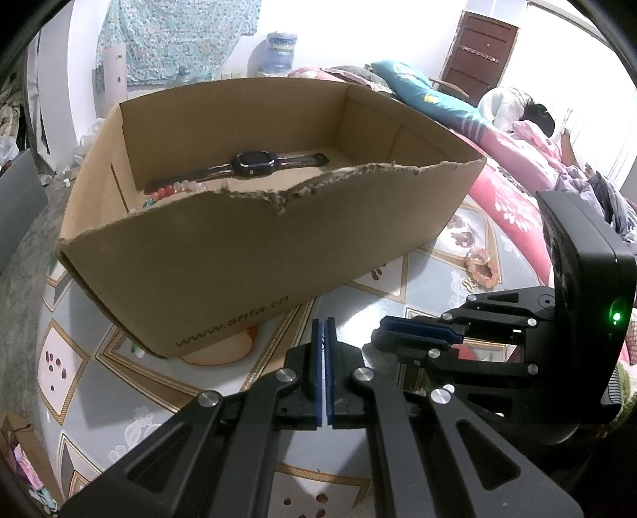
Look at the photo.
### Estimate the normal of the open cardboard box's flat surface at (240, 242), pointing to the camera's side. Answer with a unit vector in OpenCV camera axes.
[0.52, 0.73, -0.45]

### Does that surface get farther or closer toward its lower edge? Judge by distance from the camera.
farther

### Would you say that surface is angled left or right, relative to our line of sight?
right

